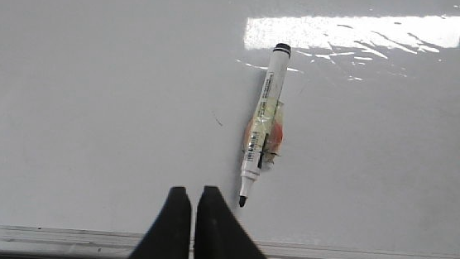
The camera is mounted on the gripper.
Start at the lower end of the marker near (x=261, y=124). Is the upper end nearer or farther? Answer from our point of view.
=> farther
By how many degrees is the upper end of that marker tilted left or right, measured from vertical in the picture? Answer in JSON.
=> {"direction": "right", "degrees": 15}
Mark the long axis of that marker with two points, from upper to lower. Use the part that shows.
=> (x=284, y=43) and (x=239, y=206)
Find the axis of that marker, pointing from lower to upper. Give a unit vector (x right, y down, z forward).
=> x=0.28, y=-0.91, z=0.30
